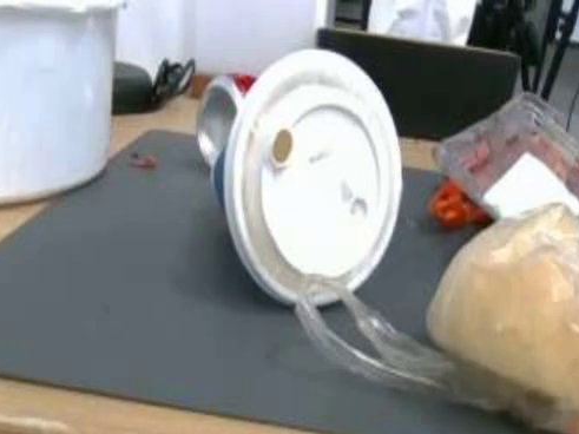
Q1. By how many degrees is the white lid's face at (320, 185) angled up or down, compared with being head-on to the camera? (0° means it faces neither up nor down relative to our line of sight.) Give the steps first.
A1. Normal (right, down, forward): (0.36, -0.04, -0.93)
Result: Up by 5°

